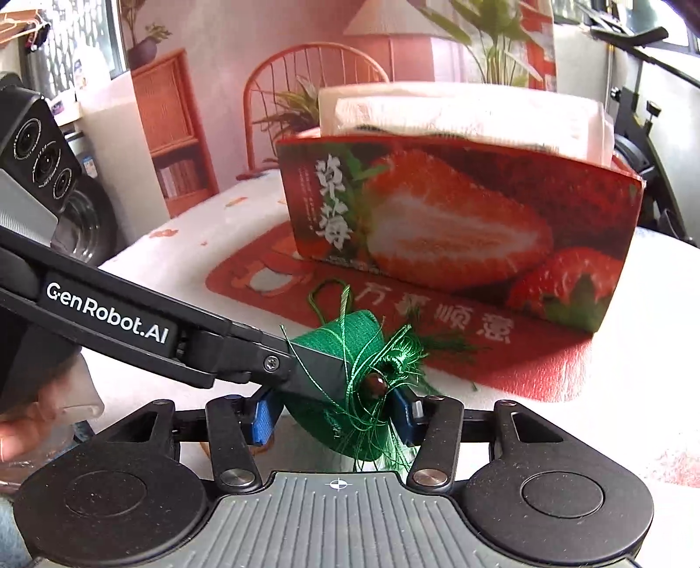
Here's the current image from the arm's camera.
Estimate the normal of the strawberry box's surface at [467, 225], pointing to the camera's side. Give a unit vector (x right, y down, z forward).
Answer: x=-0.53, y=0.52, z=-0.67
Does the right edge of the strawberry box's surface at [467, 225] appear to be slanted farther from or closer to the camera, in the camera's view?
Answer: closer to the camera
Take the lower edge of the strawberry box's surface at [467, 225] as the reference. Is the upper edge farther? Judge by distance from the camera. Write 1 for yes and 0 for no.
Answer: 0
